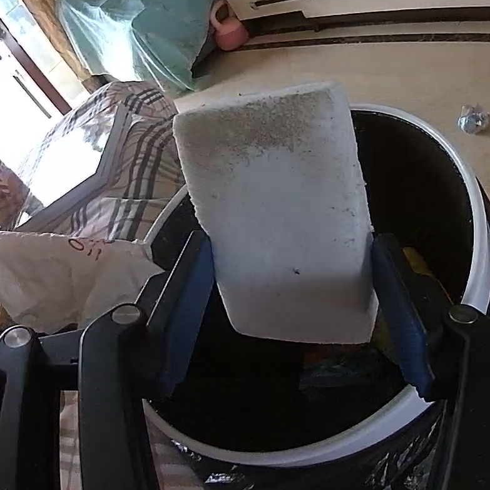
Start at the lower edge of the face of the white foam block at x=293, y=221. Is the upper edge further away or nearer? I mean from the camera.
nearer
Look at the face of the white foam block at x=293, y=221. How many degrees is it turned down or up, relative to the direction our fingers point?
0 degrees
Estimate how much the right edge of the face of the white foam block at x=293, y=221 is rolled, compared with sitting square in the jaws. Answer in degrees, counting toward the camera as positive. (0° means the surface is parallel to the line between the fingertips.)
18
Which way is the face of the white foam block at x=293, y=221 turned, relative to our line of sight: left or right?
left
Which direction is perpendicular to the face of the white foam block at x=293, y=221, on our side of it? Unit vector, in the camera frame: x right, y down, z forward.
x=-0.41, y=0.48, z=-0.78
